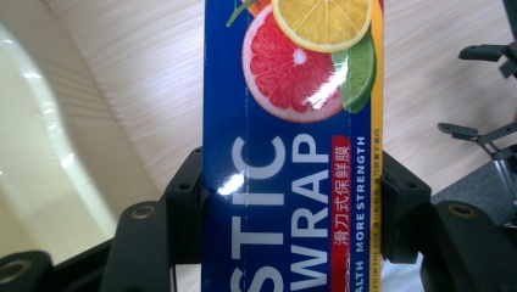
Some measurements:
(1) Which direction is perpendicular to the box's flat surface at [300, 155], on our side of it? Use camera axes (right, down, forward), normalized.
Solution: [0.01, -0.01, -1.00]
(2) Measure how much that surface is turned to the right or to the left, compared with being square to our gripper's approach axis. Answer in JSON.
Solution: {"direction": "none", "degrees": 0}
